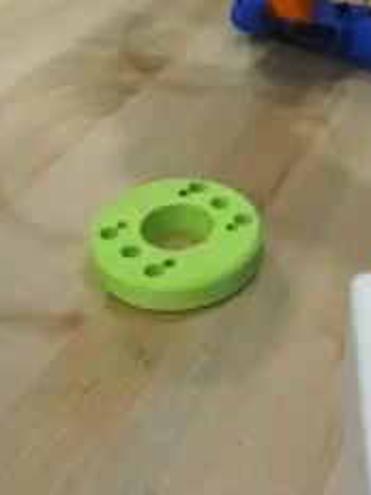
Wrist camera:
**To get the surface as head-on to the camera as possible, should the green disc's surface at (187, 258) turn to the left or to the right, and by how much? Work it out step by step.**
Normal (right, down, forward): [-0.07, -0.74, -0.67]
Result: Turn it to the right by 6 degrees.

